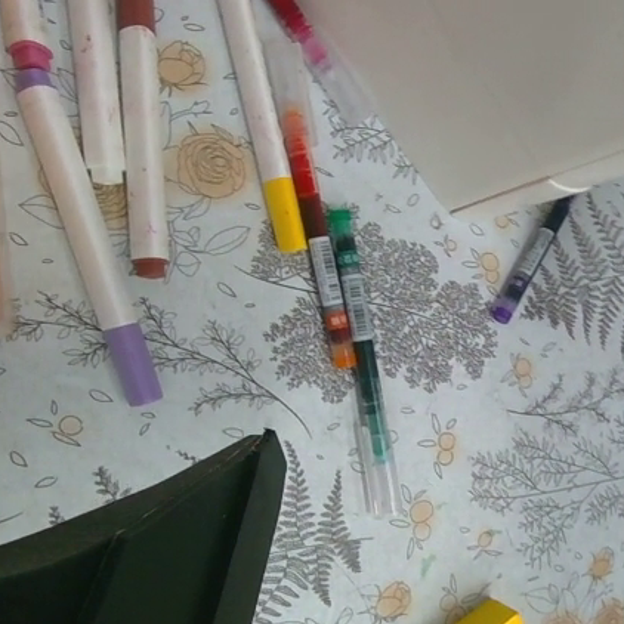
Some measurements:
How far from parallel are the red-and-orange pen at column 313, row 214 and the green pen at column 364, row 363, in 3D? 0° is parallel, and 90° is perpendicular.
3 deg
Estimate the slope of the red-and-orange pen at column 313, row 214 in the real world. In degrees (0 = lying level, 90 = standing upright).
1 deg
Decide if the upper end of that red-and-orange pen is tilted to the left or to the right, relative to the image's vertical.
To the left
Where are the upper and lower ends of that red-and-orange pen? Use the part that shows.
column 278, row 39 and column 345, row 368
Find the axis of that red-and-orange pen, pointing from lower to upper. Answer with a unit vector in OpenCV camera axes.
[-0.19, -0.98, -0.03]
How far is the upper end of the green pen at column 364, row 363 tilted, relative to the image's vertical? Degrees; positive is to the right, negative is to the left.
-8
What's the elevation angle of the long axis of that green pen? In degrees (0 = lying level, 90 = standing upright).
2 deg
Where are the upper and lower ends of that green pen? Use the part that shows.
column 342, row 208 and column 386, row 516
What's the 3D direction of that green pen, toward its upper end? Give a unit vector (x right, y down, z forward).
[-0.14, -0.99, -0.03]
